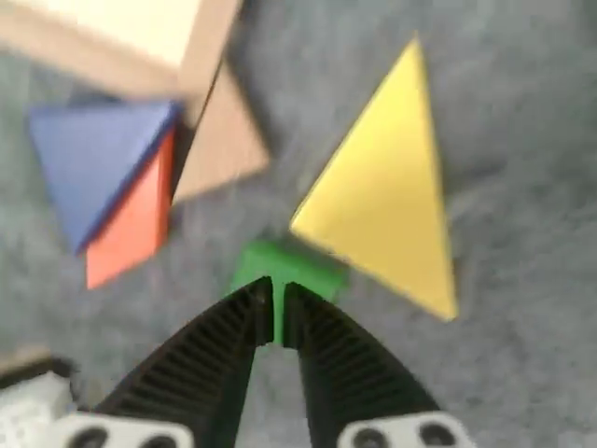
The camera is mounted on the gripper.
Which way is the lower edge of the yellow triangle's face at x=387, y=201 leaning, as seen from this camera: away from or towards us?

Away from us

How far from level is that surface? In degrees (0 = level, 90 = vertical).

1 degree

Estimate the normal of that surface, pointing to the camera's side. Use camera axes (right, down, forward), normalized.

(0.00, 0.42, -0.91)

